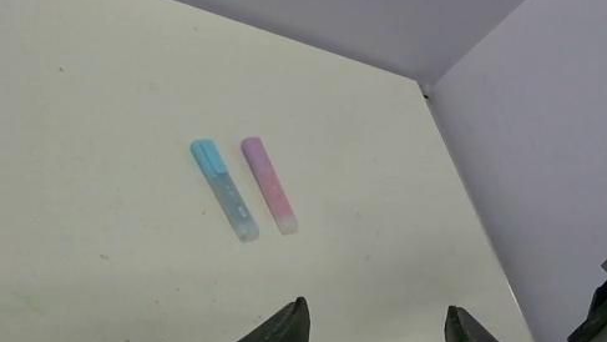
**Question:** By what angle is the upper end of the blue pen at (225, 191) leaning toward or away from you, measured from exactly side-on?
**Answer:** Away from me by 18 degrees.

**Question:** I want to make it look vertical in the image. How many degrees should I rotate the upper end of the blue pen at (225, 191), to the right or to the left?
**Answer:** Turn it to the right by 28 degrees.

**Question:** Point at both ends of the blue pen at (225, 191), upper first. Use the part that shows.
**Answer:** (197, 139) and (252, 240)

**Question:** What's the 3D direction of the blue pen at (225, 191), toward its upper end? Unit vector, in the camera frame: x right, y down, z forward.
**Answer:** [-0.46, -0.85, 0.27]

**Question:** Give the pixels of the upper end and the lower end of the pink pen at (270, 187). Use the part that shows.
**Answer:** (248, 137) and (292, 234)

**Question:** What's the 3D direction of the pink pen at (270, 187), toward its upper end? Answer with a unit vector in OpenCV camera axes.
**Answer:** [-0.39, -0.88, 0.27]

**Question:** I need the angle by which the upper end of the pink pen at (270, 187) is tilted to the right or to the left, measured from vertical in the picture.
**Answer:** To the left by 24 degrees.

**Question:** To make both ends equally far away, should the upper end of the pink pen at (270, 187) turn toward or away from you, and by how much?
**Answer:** Turn it toward me by 16 degrees.

